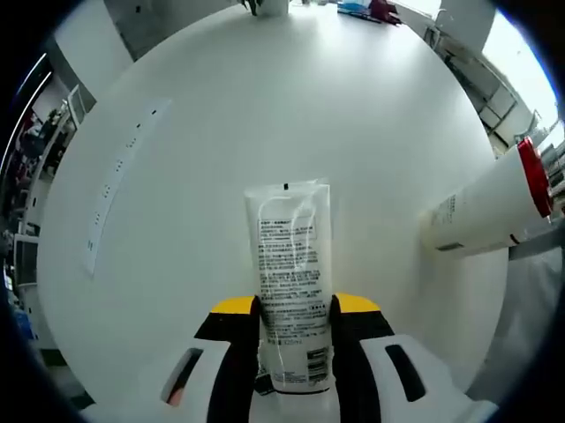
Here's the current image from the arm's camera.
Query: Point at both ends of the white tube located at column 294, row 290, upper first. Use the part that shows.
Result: column 279, row 184 and column 309, row 393
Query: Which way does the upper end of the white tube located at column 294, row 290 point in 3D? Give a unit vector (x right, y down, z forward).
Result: x=-0.13, y=-0.99, z=-0.02
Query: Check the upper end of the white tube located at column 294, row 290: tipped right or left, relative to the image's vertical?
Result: left
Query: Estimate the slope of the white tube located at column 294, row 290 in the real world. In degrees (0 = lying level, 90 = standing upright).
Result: 20 degrees
